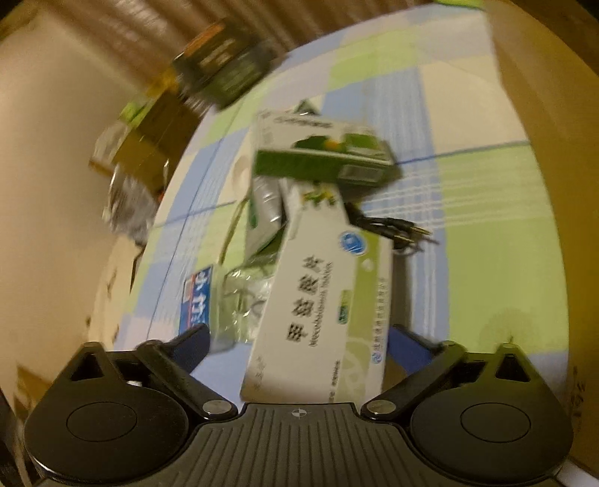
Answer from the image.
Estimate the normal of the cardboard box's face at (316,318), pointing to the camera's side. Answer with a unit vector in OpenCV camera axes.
x=-0.02, y=-0.64, z=-0.77
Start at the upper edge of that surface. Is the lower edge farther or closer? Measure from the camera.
Closer.
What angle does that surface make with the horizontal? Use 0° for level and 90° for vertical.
32°.
